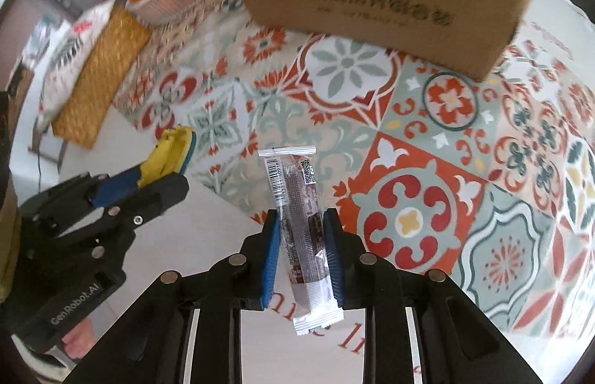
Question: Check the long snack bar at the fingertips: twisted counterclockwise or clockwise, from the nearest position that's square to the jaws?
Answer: CCW

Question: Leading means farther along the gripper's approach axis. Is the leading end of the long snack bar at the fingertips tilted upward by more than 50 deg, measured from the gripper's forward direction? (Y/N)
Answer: Y

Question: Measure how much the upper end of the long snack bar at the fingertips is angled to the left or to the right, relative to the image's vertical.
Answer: Left by 12 deg

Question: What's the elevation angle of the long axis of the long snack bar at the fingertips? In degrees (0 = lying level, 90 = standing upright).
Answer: 9 deg

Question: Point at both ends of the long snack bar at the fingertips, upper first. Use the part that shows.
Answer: column 284, row 146 and column 324, row 331

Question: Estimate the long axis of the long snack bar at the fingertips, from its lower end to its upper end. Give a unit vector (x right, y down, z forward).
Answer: x=-0.20, y=-0.98, z=0.01

